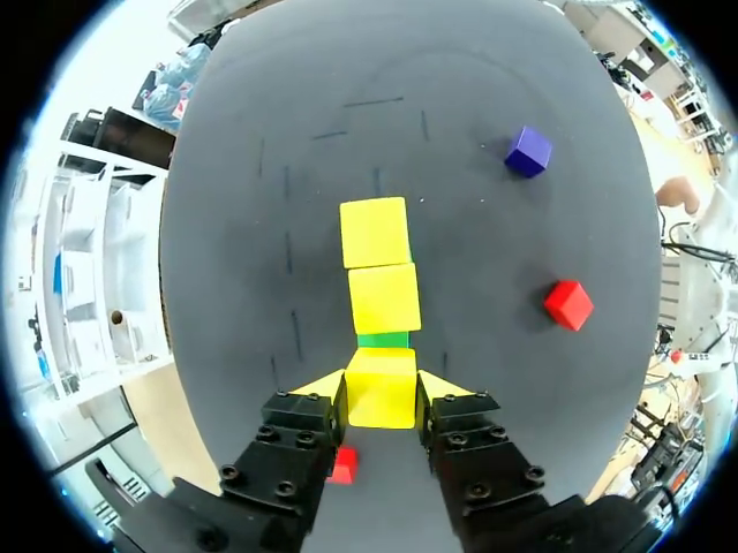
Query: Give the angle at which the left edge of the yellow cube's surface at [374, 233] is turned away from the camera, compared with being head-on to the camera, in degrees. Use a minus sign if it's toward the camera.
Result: 7
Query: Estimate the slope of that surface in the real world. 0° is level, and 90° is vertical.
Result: 1°
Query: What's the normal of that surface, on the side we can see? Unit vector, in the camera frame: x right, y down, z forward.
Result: (-0.14, 0.04, -0.99)
